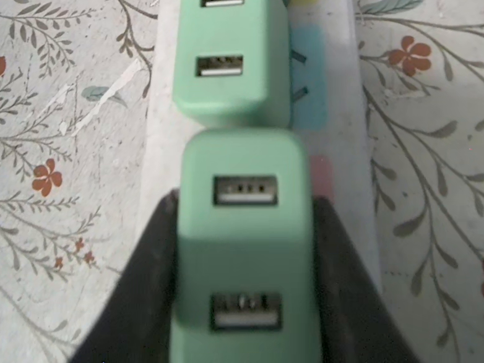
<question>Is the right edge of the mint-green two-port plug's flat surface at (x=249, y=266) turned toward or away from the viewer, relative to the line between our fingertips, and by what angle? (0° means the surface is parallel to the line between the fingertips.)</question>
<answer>2 degrees toward the viewer</answer>
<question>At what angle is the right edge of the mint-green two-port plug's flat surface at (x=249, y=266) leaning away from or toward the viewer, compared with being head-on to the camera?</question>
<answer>2 degrees toward the viewer</answer>
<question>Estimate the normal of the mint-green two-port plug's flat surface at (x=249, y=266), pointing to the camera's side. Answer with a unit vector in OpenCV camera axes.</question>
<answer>(-0.05, 0.04, -1.00)</answer>
